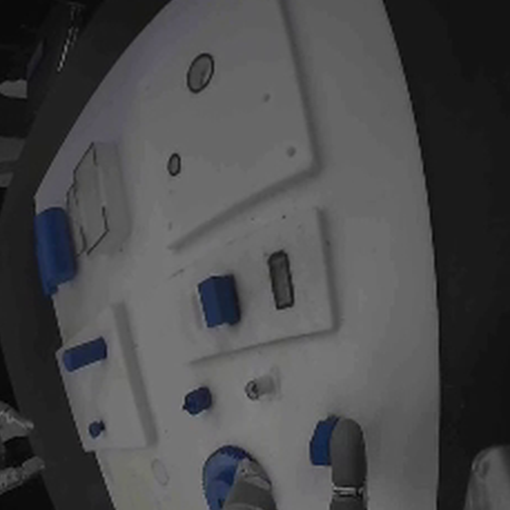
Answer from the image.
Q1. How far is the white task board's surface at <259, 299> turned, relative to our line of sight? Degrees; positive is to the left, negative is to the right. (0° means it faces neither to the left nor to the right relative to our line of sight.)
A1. 34

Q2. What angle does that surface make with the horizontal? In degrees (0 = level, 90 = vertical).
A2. 1 deg

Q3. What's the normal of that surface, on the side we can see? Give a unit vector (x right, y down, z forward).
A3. x=-0.57, y=0.01, z=-0.82

